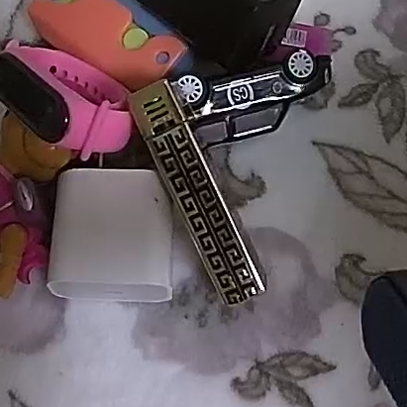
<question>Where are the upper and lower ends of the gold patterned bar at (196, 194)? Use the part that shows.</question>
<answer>(144, 87) and (247, 301)</answer>
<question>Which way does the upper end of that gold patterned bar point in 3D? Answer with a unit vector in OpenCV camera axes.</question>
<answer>[-0.43, -0.89, -0.11]</answer>
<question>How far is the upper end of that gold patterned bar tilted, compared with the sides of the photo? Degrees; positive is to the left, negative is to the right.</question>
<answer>26</answer>
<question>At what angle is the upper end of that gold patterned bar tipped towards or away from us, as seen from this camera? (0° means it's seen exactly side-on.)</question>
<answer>Towards by 6°</answer>
